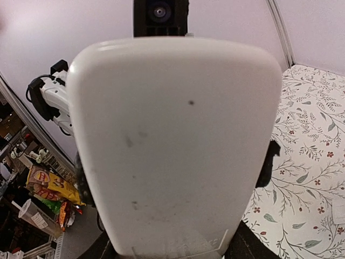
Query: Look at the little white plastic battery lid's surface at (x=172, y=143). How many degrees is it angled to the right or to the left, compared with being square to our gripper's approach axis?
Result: Right by 8 degrees
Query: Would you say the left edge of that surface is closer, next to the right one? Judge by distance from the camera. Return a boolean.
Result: True
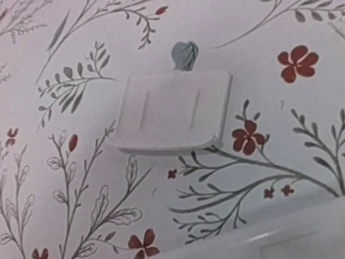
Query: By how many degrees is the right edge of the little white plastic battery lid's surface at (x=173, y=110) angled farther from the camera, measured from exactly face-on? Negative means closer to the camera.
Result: -28
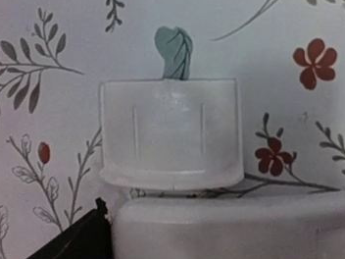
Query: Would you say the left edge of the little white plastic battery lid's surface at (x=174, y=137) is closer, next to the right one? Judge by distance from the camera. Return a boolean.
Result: False
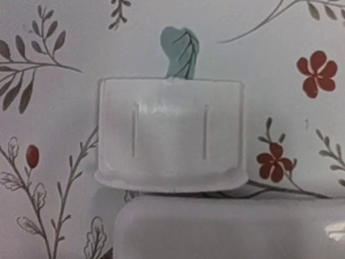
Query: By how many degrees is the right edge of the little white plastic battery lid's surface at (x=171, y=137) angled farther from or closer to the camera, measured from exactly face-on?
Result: Closer by 4 degrees
